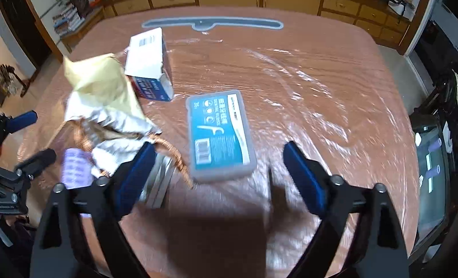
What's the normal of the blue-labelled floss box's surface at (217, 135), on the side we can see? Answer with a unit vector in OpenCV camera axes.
(-0.04, -0.36, -0.93)
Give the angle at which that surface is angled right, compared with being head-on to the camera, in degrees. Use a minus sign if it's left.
-6
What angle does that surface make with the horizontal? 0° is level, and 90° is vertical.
0°.
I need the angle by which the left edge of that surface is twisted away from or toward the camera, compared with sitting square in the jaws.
Away by 5°.
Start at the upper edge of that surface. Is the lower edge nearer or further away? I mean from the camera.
Nearer.
